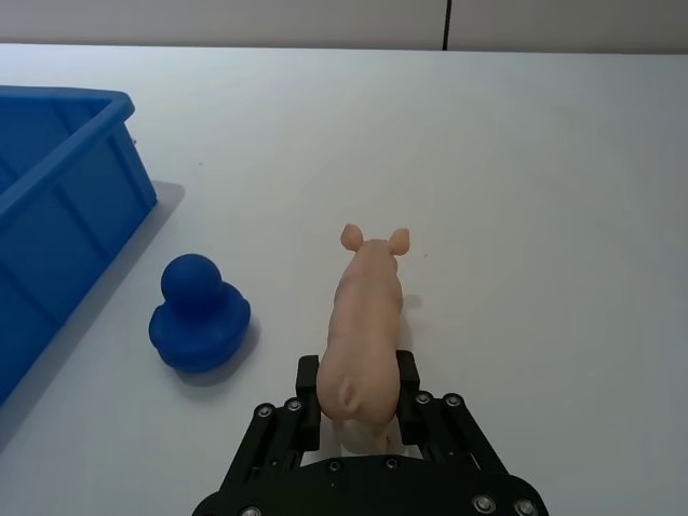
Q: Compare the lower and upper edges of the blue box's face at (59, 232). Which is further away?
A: lower
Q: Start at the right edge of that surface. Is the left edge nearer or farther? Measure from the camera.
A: nearer
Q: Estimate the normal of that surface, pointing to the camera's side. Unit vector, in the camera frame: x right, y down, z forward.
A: (0.98, 0.16, -0.11)
